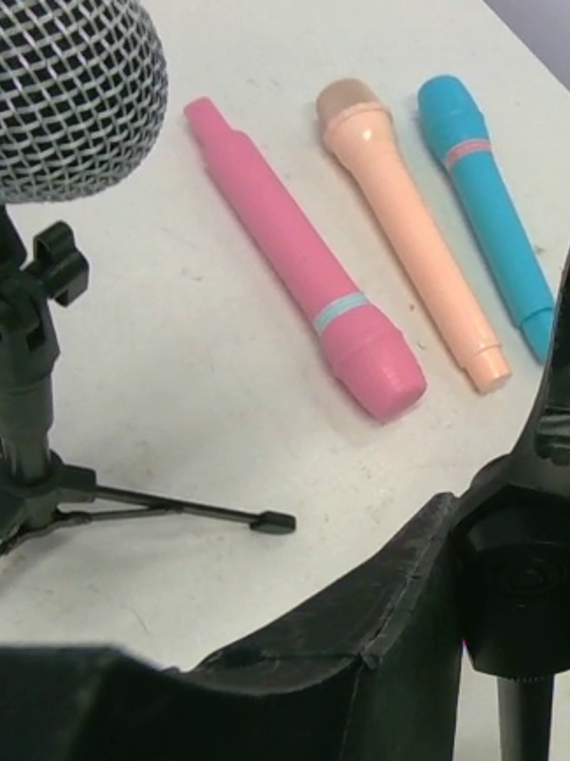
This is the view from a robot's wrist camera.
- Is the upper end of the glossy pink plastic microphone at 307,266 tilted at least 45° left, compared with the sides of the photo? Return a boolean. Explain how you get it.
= Ends: upper 190,103; lower 409,407
Result: False
